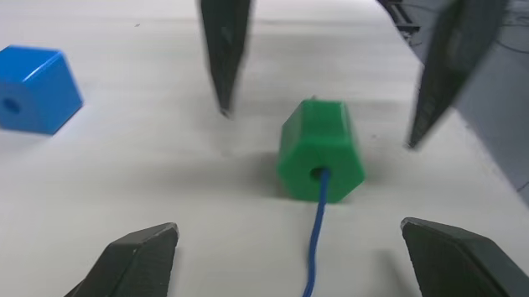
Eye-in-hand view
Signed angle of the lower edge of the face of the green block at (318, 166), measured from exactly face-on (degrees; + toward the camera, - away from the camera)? -36
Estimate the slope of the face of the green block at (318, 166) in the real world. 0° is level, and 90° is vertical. 86 degrees
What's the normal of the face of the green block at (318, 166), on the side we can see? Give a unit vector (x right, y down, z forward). [-0.12, 0.55, -0.83]
